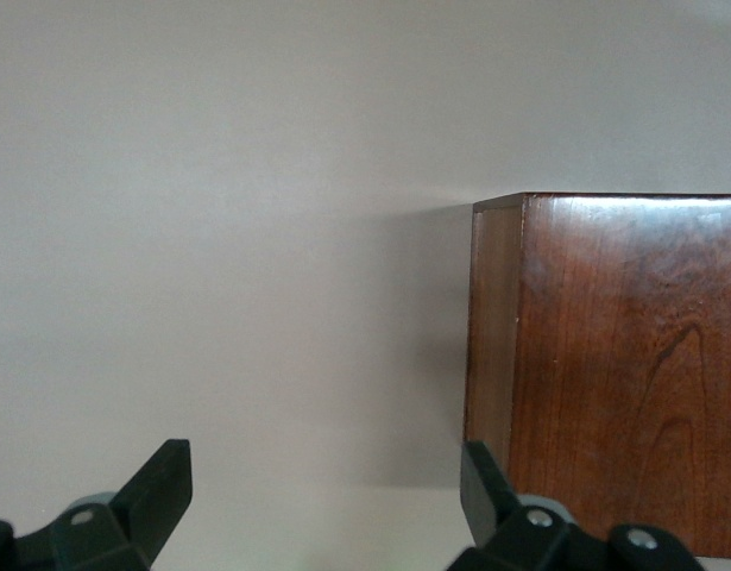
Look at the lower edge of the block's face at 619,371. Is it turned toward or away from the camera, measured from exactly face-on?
Away.
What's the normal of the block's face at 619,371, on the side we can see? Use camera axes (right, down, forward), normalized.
[-0.02, 0.13, -0.99]
